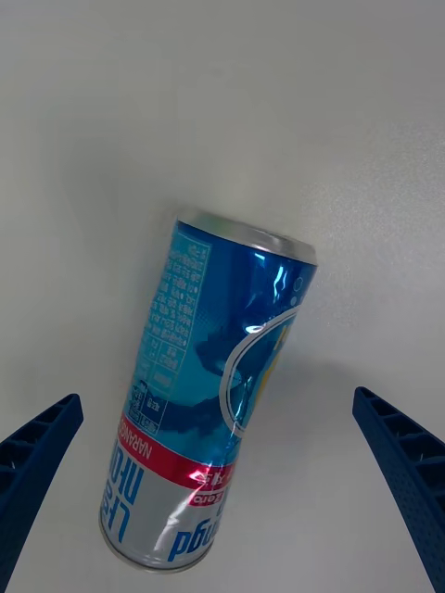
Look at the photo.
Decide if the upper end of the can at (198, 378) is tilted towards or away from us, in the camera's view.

towards us

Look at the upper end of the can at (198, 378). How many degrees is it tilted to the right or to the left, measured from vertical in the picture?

16 degrees to the right

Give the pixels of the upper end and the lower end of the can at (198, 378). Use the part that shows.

(242, 223) and (145, 568)

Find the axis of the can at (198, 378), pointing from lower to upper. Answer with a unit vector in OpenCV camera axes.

[0.26, -0.94, -0.22]

